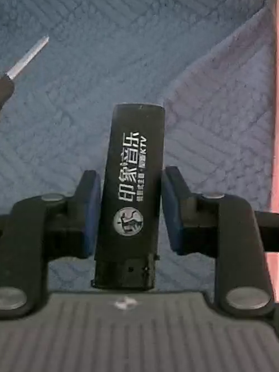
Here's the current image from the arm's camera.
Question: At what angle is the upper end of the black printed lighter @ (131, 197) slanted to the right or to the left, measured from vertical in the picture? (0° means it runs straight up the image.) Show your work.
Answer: Ends: upper (140, 103); lower (122, 292)
Result: to the right by 6°

